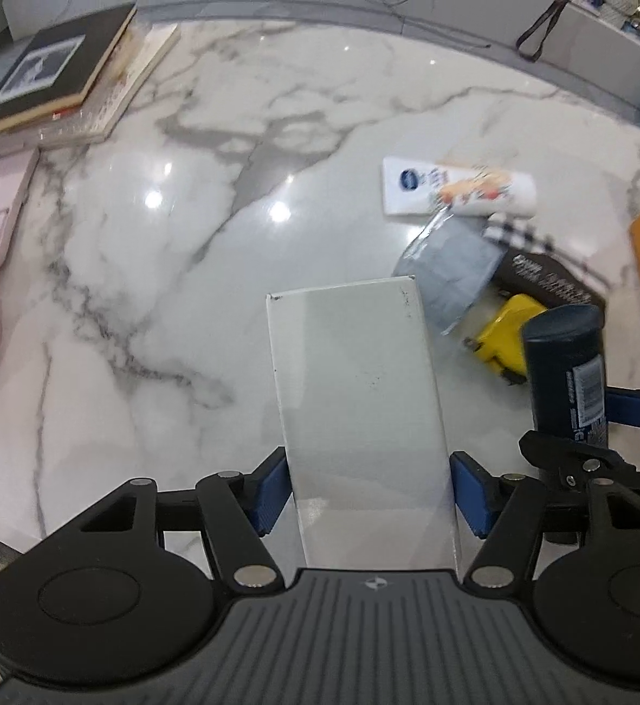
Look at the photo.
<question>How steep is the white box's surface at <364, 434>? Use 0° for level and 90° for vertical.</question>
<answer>14°</answer>
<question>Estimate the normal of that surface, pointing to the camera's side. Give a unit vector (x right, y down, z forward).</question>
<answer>x=-0.10, y=-0.16, z=-0.98</answer>
